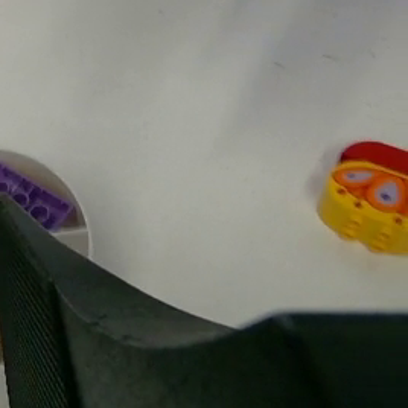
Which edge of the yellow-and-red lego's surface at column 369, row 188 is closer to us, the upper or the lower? The lower edge.
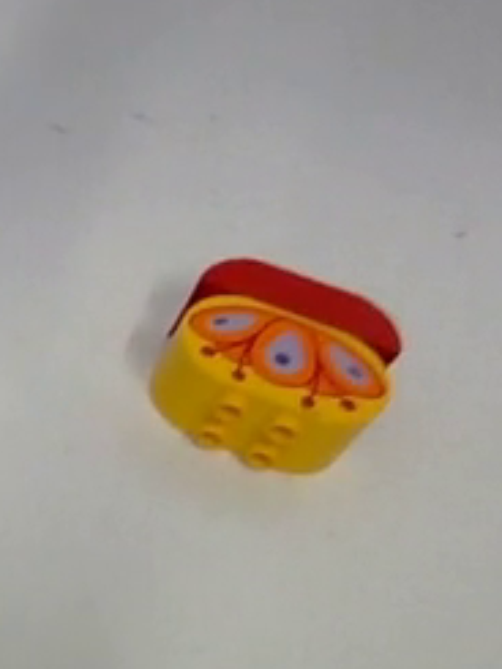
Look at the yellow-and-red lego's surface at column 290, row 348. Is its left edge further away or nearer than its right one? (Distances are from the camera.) Nearer.
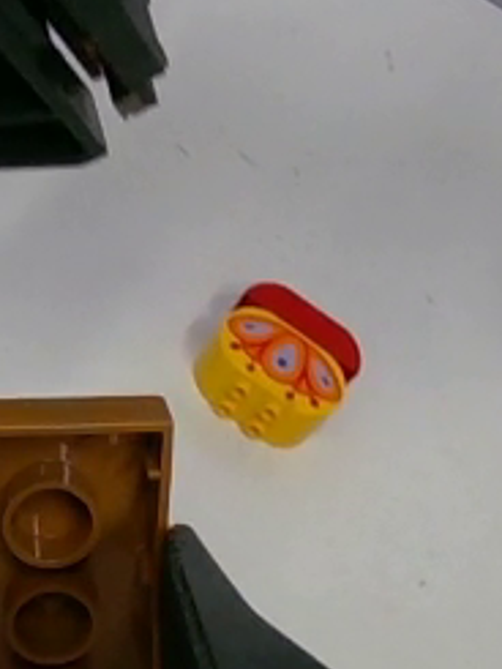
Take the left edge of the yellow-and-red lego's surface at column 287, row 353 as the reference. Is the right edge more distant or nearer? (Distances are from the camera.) More distant.
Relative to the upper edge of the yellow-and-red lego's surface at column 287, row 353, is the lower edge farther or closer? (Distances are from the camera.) Closer.
